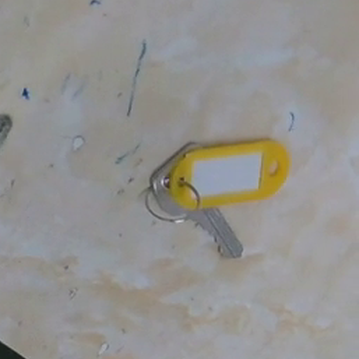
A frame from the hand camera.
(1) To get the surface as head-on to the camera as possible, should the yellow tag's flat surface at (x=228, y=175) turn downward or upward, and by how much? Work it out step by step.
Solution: Normal (right, down, forward): [0.60, 0.21, -0.77]
Result: Turn it 16 degrees up.
